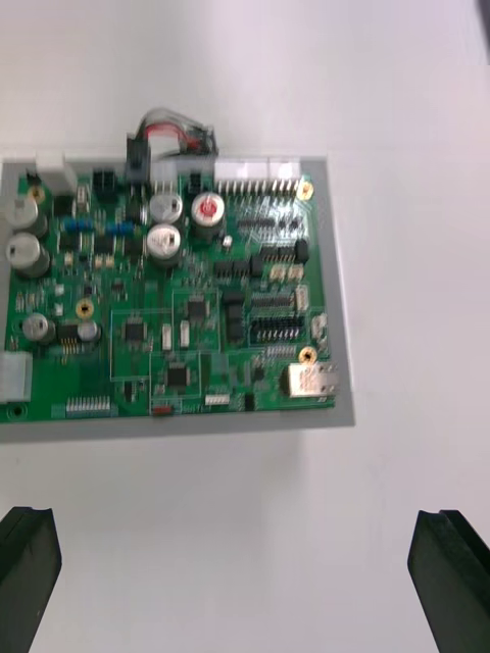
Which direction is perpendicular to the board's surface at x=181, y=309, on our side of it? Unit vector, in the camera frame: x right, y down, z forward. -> [0.07, -0.20, -0.98]
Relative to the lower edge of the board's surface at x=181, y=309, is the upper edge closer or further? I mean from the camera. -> Further.
